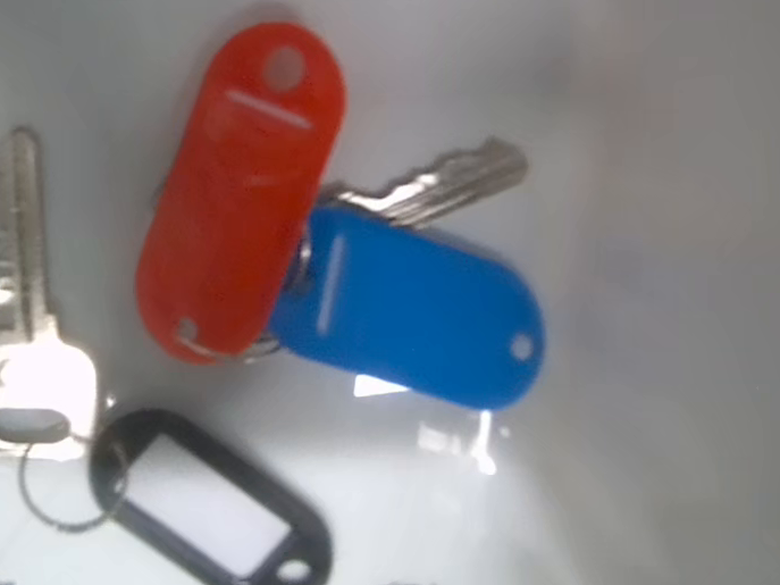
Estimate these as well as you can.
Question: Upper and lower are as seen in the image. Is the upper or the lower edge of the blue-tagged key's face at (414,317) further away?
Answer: lower

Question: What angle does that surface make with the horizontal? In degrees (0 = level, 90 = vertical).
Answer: 10°

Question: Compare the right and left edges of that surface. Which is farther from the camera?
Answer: right

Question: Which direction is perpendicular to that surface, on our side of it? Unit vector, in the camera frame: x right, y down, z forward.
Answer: [0.34, 0.26, -0.90]

